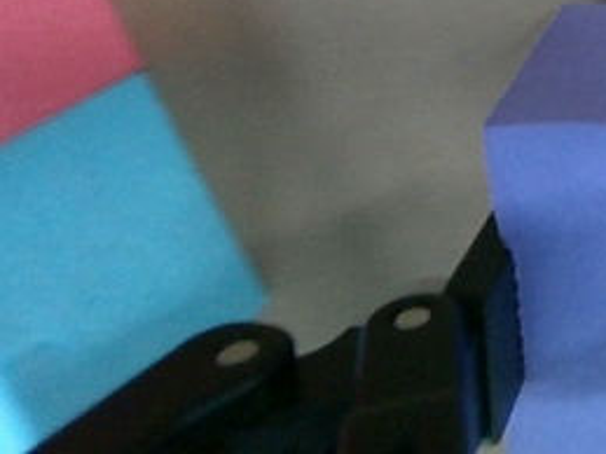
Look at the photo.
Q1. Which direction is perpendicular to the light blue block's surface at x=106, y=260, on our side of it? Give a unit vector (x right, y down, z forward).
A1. x=0.81, y=-0.23, z=-0.54

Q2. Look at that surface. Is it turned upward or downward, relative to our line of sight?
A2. Upward

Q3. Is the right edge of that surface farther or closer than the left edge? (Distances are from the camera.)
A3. Farther

